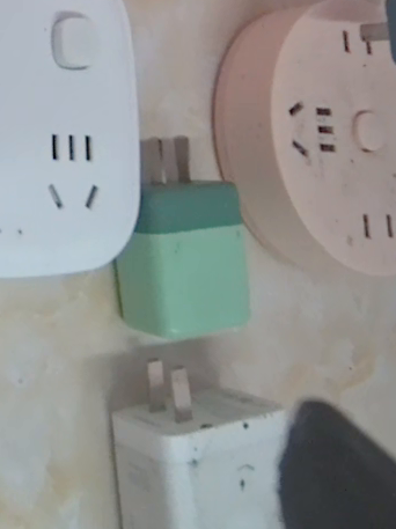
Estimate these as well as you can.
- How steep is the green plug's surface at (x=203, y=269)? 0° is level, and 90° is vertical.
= 4°
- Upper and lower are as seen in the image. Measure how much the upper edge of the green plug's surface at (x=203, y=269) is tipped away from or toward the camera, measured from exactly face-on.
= 9° toward
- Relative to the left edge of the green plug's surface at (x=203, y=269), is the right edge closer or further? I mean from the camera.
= further
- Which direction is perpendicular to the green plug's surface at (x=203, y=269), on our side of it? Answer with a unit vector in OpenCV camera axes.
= x=0.68, y=0.11, z=-0.73
